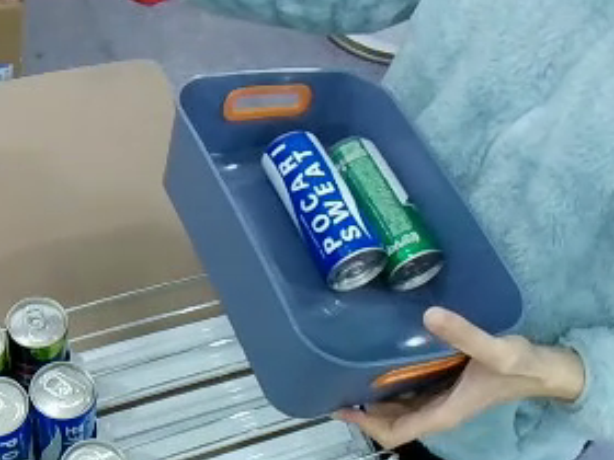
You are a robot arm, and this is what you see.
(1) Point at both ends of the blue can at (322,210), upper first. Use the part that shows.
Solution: (279,137) and (365,284)
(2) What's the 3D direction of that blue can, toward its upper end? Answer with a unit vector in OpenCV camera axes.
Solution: [-0.42, -0.76, 0.50]
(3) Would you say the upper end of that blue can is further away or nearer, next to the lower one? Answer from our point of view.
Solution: Further away.
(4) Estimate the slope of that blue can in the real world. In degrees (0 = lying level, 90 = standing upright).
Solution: 2 degrees.
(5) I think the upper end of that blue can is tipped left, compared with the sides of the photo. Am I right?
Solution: Yes.
